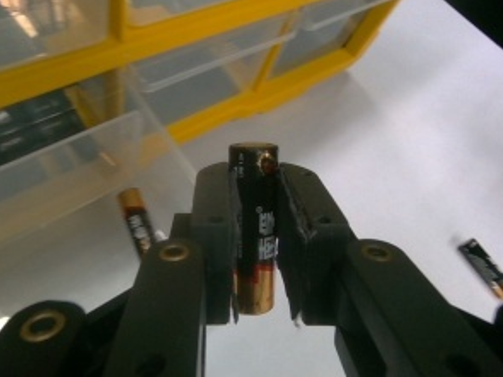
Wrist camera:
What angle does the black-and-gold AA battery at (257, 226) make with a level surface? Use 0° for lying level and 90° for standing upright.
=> 35 degrees.
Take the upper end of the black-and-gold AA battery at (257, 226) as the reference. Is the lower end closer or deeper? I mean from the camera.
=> Deeper.
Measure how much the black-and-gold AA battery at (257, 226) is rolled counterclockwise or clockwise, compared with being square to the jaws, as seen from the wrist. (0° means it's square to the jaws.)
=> CCW by 1 degree.
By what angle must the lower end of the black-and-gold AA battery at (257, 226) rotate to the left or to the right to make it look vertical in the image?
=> 0 degrees.
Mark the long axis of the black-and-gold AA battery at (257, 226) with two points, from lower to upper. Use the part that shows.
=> (257, 313) and (257, 143)
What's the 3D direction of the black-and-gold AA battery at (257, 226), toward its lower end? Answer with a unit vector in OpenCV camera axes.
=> (0.00, 0.98, 0.19)
